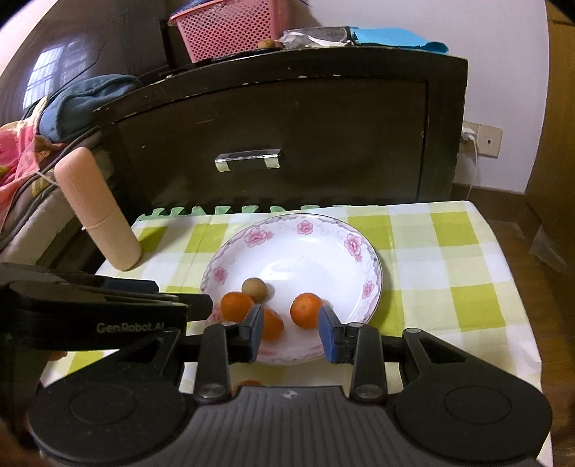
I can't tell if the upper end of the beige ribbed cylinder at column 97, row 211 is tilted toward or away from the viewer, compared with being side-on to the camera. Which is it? Toward the viewer
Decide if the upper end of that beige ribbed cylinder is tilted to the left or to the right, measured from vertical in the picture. To the left
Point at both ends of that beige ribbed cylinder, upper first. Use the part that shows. column 68, row 153 and column 132, row 266
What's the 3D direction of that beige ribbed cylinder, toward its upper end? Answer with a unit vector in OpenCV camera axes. (-0.11, -0.74, -0.67)
